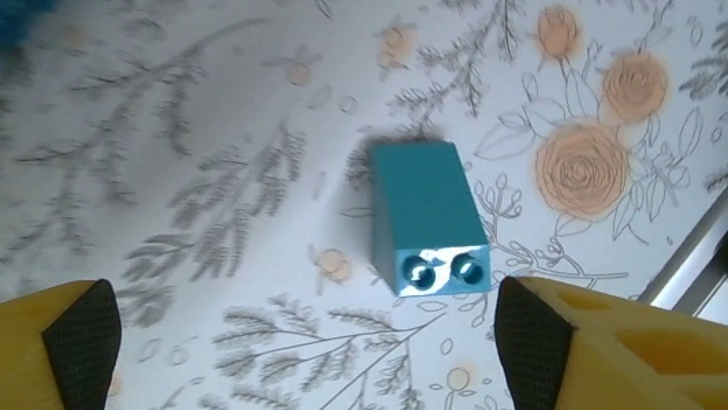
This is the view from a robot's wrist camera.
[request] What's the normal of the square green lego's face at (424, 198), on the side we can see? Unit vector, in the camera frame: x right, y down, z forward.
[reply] (0.04, -0.63, -0.77)
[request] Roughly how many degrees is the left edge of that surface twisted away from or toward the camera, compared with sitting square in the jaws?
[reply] away by 2 degrees
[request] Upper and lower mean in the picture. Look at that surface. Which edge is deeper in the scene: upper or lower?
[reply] upper
